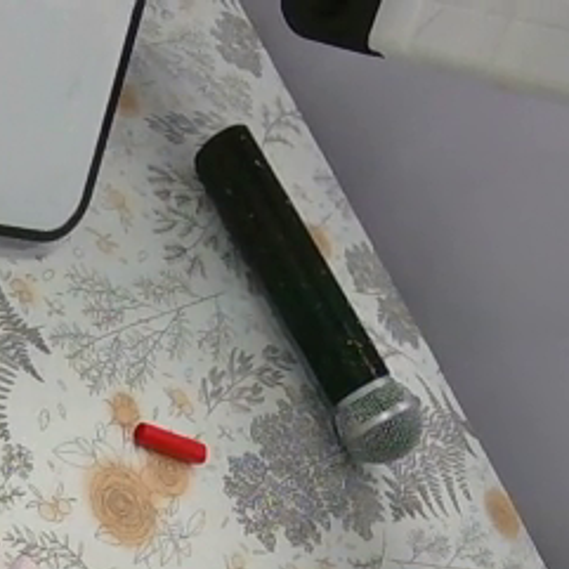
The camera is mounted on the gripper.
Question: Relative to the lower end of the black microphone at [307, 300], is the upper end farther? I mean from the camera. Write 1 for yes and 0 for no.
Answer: 1

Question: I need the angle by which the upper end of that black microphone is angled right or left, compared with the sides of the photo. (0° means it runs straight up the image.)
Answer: 30 deg left

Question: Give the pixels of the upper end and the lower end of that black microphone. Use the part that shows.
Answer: [212, 137] and [399, 458]

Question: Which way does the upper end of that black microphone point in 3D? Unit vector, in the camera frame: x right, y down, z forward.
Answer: (-0.50, -0.83, 0.25)

